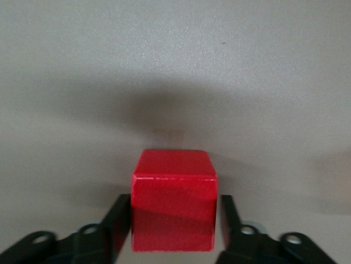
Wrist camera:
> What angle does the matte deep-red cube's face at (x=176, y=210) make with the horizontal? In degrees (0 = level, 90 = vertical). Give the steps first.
Normal (right, down, forward): [0.00, 0.20, -0.98]
Up: [0.02, 0.22, -0.97]
Result: 2°
